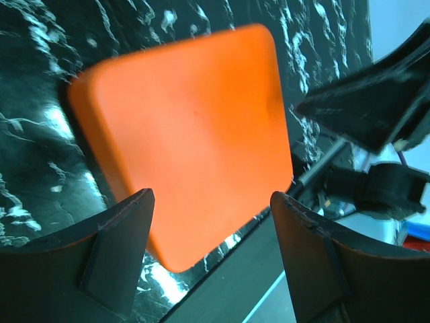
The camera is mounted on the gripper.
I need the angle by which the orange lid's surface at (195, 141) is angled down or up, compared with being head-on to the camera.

down by 6 degrees

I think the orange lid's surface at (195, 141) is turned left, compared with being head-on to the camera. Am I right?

no

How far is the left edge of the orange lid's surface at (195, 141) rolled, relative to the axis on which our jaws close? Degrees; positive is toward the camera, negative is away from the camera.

38

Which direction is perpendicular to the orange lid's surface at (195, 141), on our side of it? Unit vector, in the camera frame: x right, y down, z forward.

[0.61, 0.15, -0.78]

